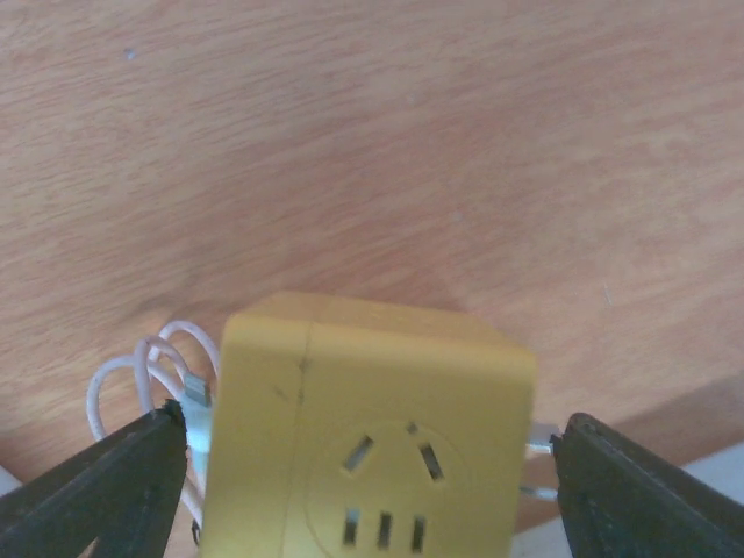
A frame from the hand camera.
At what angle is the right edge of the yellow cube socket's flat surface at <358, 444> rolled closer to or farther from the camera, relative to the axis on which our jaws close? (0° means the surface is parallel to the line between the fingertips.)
0°

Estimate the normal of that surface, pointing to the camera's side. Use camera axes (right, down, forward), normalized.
x=-0.01, y=0.02, z=-1.00

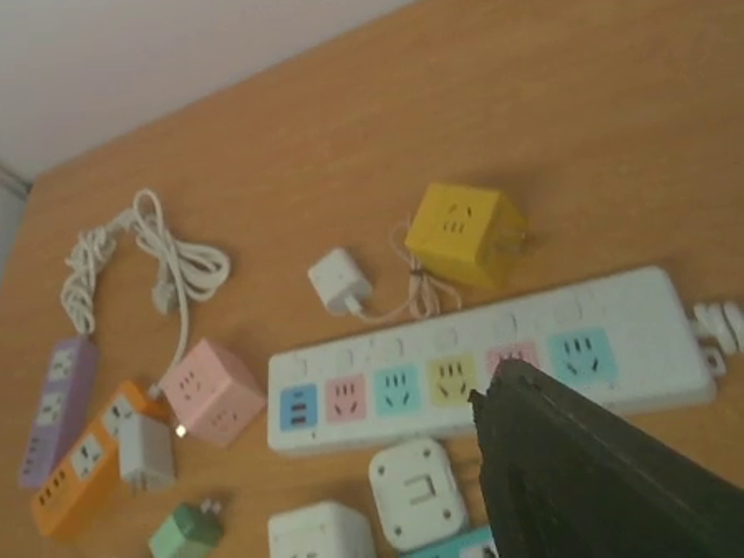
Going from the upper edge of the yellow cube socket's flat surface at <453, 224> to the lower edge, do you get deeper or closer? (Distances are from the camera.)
closer

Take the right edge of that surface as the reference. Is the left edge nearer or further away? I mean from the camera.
further away

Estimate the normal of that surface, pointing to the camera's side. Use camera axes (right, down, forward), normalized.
x=-0.46, y=-0.41, z=-0.79

